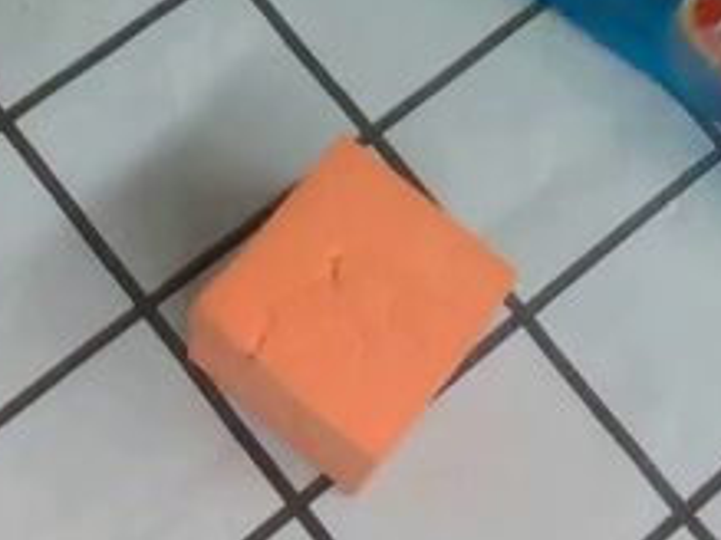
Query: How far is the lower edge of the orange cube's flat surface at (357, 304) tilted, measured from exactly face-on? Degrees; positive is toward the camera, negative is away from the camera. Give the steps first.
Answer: Normal (right, down, forward): x=0.09, y=-0.20, z=-0.98
Result: 11
